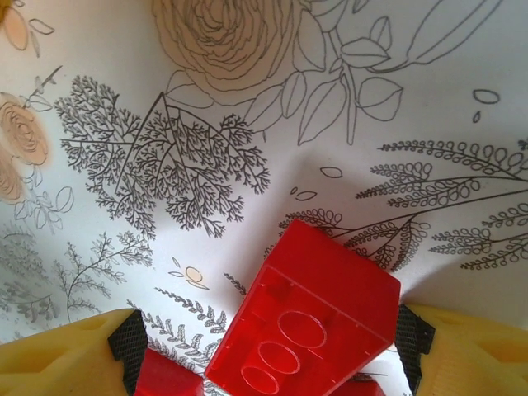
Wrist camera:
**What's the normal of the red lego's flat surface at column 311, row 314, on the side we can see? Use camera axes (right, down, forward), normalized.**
[-0.43, 0.44, -0.79]

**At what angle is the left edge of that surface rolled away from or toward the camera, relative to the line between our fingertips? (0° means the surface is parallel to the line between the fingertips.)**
Away by 26 degrees

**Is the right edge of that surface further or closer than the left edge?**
Closer

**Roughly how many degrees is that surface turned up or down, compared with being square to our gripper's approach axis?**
Down by 4 degrees

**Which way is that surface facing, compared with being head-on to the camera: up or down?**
Down

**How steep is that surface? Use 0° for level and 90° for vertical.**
1 degree

